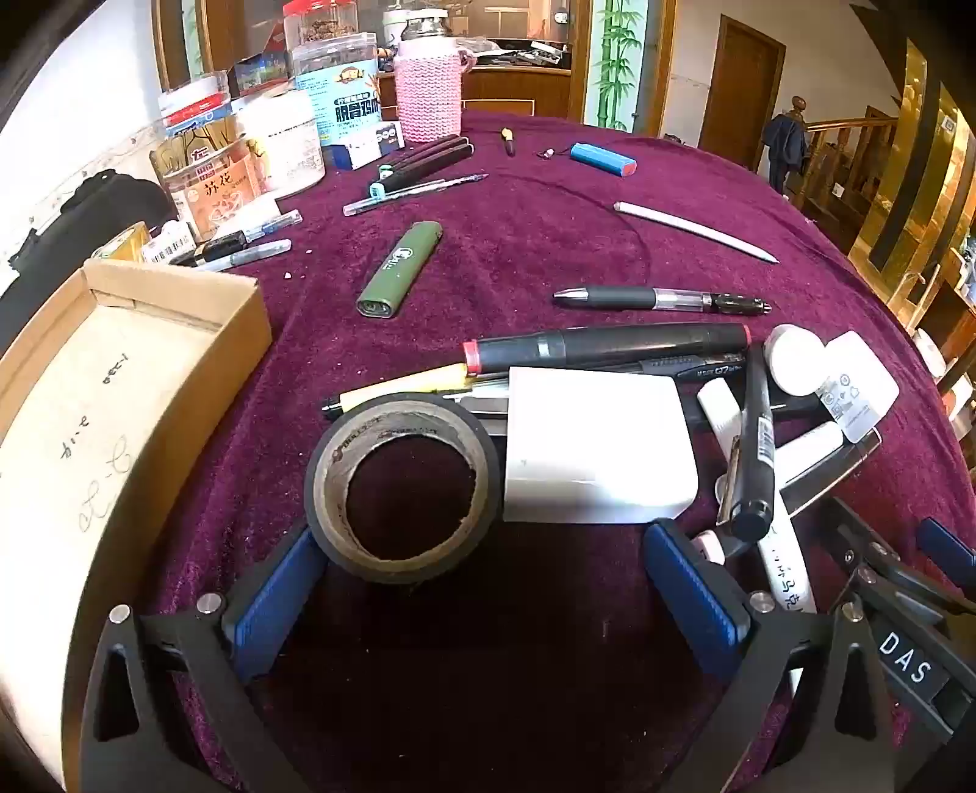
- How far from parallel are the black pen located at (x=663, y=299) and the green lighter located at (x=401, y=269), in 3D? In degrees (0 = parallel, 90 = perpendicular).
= 72 degrees
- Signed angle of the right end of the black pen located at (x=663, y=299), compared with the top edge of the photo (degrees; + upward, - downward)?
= -3
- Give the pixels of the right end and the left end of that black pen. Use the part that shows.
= (x=771, y=308) and (x=553, y=298)
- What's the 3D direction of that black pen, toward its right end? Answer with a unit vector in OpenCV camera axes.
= [1.00, -0.06, 0.05]
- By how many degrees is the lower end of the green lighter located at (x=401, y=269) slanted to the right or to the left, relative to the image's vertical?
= left by 35 degrees
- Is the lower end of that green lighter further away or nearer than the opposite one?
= nearer
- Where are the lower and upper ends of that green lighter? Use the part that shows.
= (x=367, y=319) and (x=436, y=221)
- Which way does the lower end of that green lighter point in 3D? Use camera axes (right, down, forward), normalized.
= [-0.24, 0.79, -0.56]
